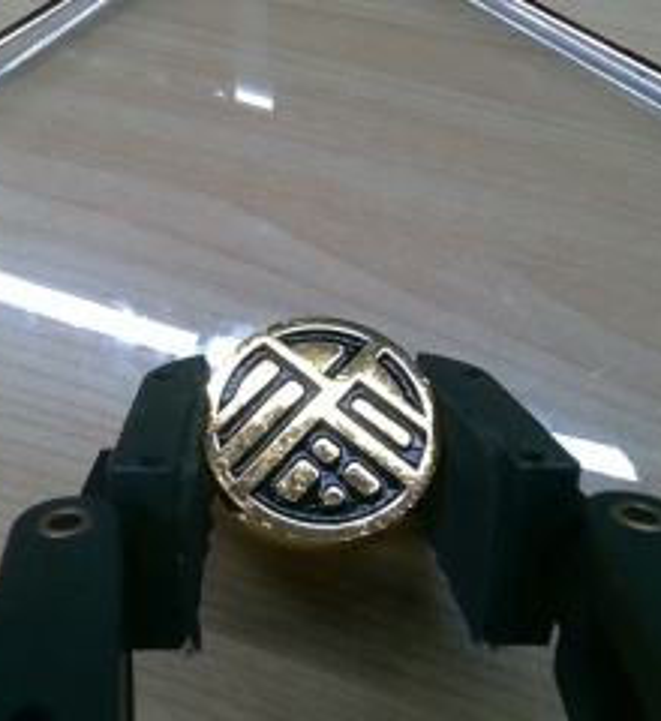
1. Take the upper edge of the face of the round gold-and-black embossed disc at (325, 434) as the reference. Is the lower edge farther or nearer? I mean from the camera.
Nearer
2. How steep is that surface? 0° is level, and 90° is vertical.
5°
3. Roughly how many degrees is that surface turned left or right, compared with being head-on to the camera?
Right by 1°
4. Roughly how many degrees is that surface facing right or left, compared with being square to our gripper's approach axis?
Left by 7°
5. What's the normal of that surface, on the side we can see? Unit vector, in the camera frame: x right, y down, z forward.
(0.02, -0.39, -0.92)
